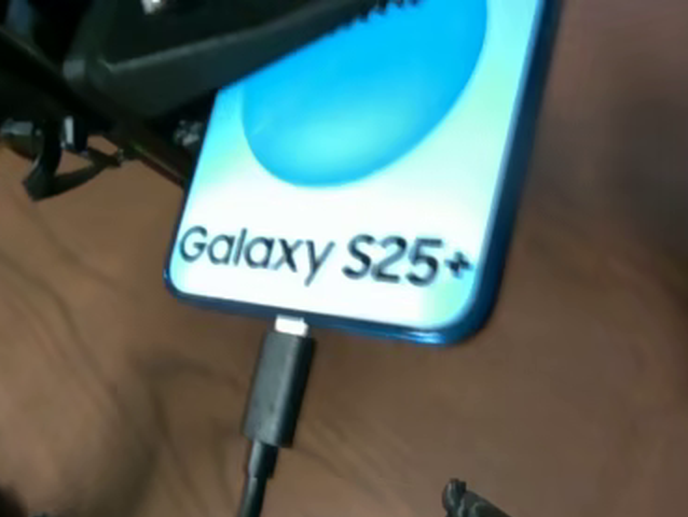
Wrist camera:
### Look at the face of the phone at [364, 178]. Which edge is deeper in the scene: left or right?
Left

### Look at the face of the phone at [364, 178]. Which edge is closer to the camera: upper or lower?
Lower

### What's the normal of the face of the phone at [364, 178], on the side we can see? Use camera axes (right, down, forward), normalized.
x=-0.41, y=-0.31, z=-0.86

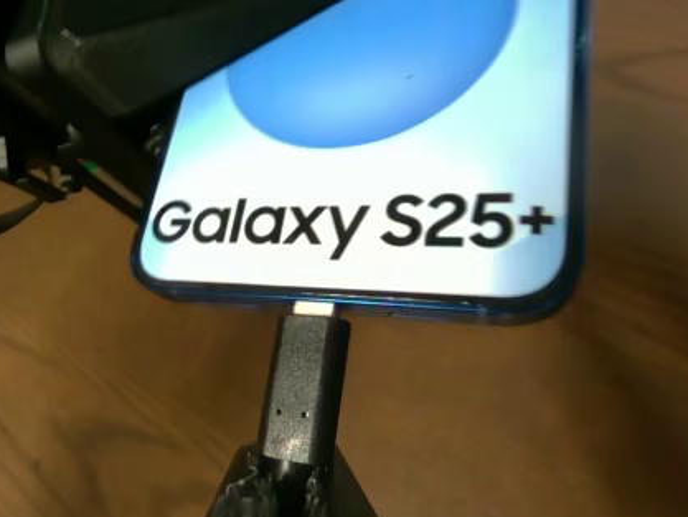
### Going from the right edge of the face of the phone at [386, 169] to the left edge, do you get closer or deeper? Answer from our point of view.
Deeper

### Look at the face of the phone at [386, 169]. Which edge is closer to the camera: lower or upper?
Lower

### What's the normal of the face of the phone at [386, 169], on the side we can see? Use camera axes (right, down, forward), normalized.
x=-0.25, y=-0.37, z=-0.90

